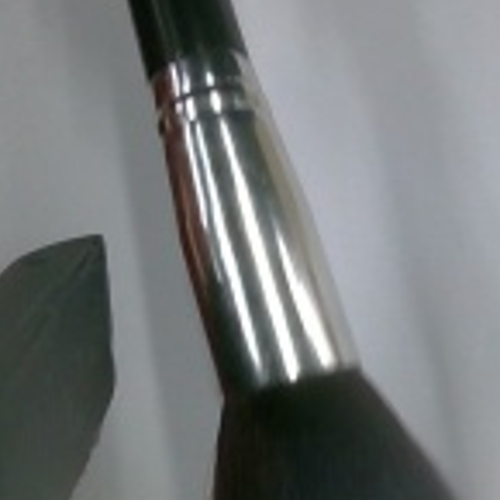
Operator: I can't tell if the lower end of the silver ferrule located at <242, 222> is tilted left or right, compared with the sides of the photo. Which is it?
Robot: Right.
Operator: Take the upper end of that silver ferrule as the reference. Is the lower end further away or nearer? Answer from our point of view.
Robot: Nearer.
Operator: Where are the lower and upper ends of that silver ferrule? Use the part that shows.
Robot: <296, 384> and <187, 58>
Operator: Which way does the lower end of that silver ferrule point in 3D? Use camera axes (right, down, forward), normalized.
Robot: x=0.30, y=0.91, z=-0.28
